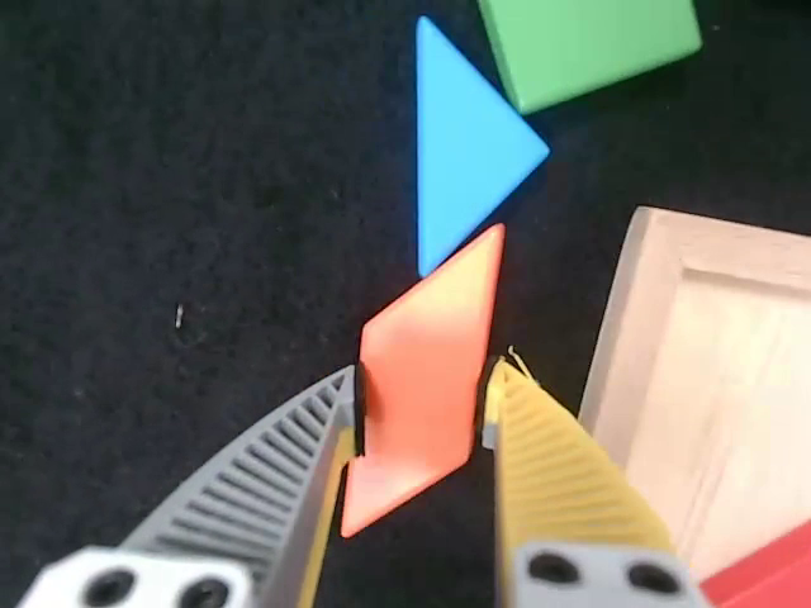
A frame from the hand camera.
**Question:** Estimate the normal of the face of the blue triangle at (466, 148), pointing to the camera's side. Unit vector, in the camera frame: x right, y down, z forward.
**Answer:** x=0.02, y=0.27, z=-0.96

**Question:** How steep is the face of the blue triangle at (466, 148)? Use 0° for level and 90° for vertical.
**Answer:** 2°

